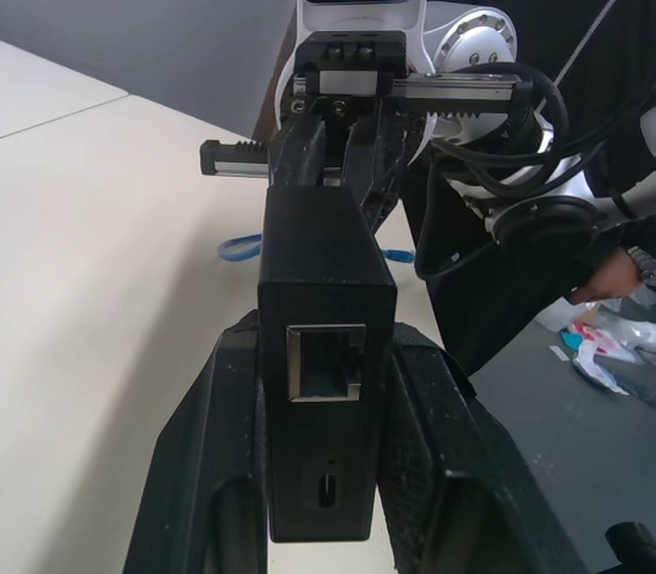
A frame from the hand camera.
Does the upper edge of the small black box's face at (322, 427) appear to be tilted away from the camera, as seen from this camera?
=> no
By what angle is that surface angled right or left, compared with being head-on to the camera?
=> 2° right
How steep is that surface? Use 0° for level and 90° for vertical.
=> 80°
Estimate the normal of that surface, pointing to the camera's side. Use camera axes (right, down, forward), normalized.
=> [0.04, 0.36, -0.93]
